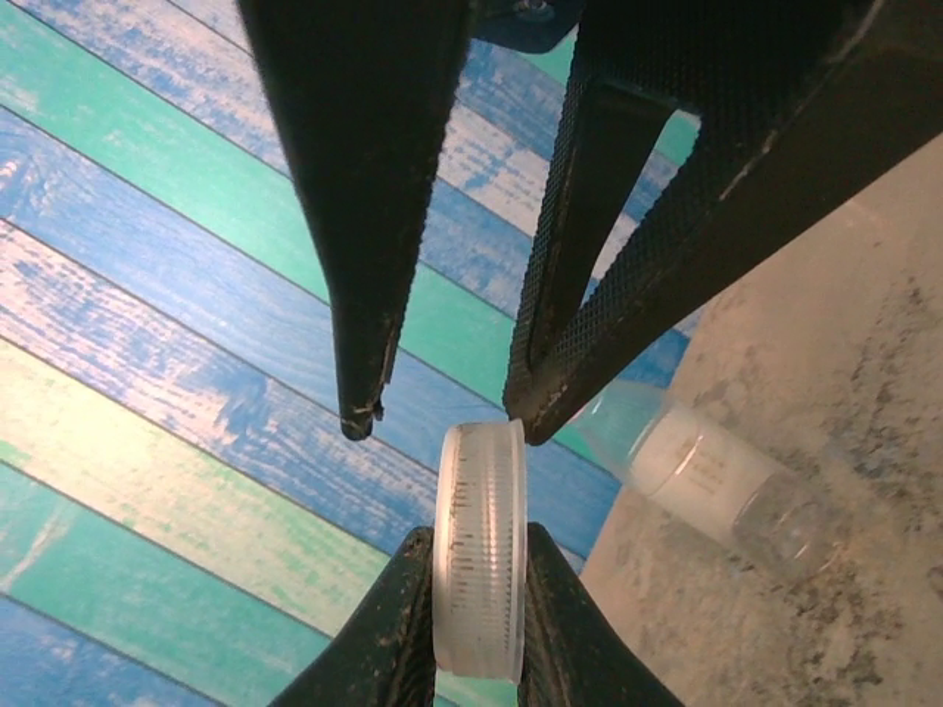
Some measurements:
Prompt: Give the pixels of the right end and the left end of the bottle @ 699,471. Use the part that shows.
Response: 830,559 and 589,396

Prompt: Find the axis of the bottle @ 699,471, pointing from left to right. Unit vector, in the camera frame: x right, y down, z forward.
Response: x=0.83, y=0.55, z=0.11

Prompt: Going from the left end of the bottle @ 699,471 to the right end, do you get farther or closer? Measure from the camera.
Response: farther

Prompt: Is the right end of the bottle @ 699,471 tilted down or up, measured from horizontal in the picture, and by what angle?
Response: down by 34 degrees

